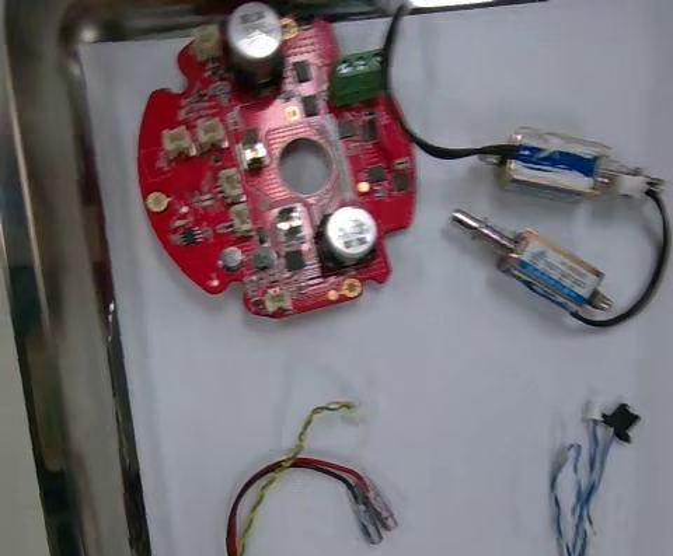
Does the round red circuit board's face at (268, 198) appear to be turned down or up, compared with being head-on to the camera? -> up
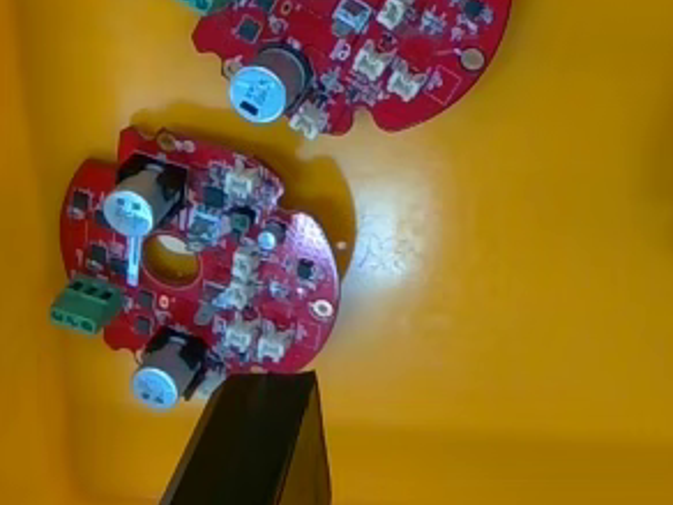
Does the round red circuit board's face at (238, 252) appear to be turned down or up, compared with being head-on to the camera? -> down
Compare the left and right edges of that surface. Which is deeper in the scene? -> left
